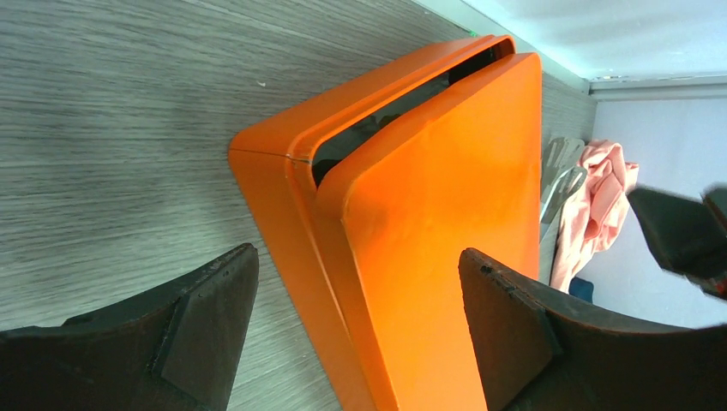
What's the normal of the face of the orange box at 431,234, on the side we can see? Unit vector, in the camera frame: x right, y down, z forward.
[0.74, 0.18, -0.65]
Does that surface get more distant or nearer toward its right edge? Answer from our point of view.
More distant.
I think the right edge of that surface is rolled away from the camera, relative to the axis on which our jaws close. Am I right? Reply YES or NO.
YES
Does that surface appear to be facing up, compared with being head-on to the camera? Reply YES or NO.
NO
